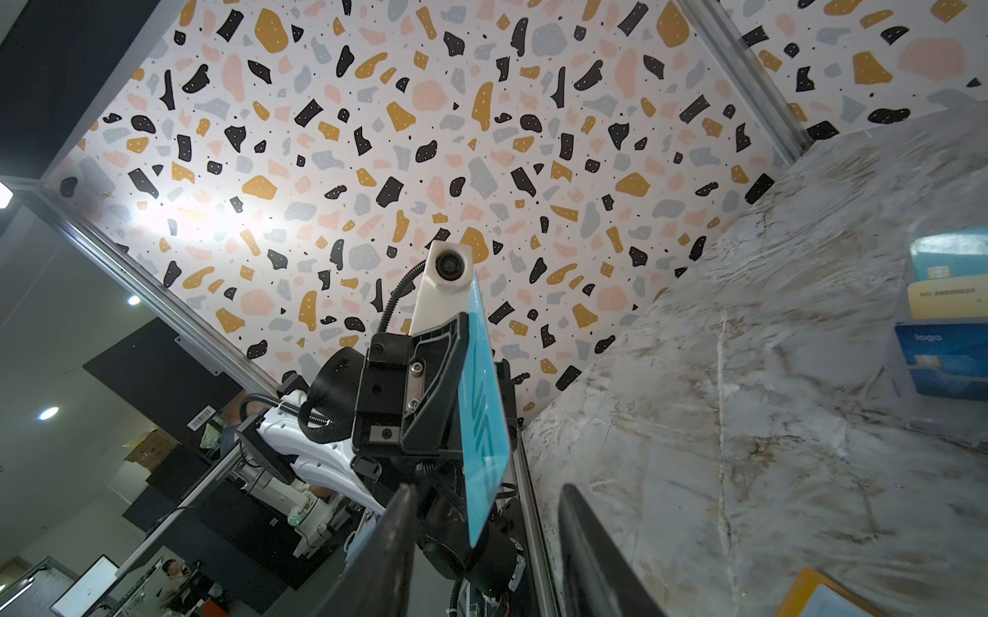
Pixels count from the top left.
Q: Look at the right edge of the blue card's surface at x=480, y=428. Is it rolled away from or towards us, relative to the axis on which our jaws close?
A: towards us
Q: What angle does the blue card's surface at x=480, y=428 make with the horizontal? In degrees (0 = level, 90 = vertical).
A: 36°
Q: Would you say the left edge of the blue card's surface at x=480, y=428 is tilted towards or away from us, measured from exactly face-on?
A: away from us
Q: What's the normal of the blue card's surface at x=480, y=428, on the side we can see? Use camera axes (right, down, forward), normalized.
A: [-0.96, -0.12, -0.27]
